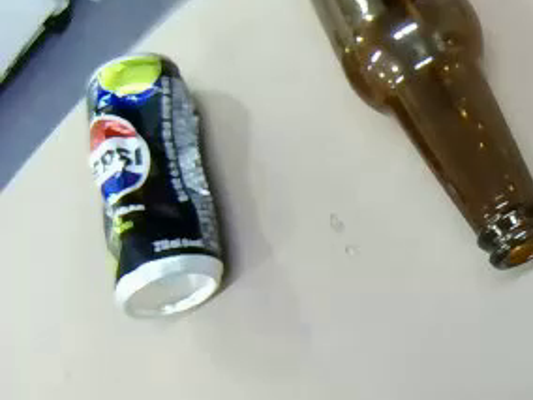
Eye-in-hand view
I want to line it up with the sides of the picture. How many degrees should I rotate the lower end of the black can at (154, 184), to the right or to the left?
Turn it left by 11 degrees.
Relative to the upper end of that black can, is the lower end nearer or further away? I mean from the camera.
Nearer.
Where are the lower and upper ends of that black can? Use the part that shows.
(183, 313) and (135, 54)
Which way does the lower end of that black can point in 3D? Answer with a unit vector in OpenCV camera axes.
[0.26, 0.88, -0.39]
